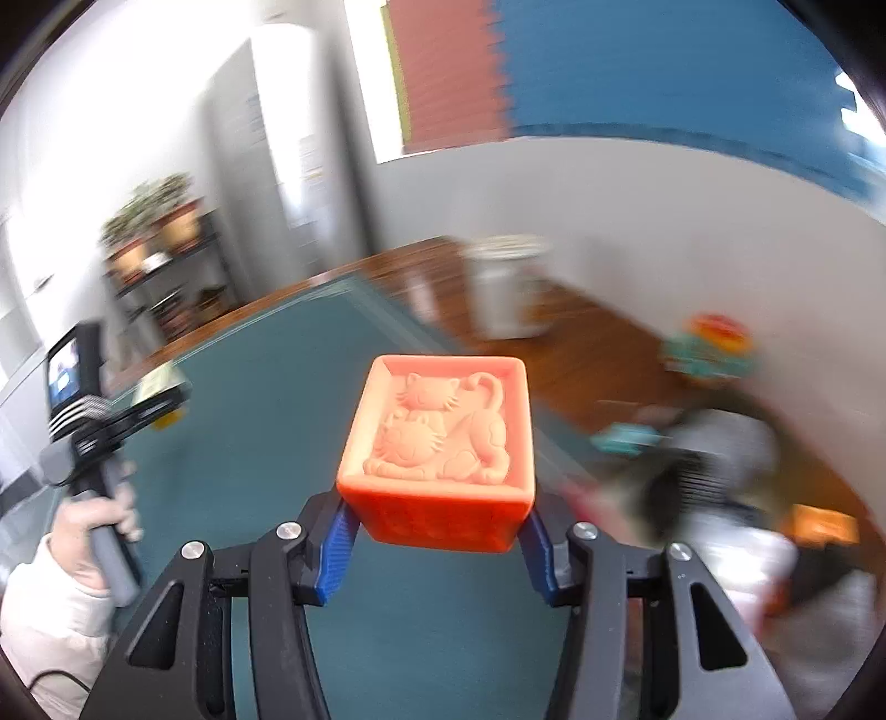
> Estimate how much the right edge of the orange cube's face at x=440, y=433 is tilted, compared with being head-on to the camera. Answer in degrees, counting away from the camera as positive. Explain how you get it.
Normal (right, down, forward): (-0.08, -0.70, -0.71)
Result: -6
